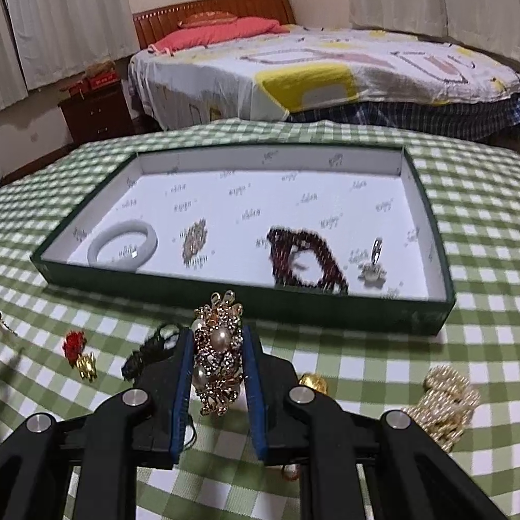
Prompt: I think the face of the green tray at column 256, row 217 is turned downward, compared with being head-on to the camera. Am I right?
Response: nope

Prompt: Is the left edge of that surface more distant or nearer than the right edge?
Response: more distant

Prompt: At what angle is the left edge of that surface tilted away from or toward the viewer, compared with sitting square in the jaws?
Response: away from the viewer by 12°

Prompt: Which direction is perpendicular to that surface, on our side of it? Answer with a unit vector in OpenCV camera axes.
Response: x=-0.10, y=-0.72, z=-0.68

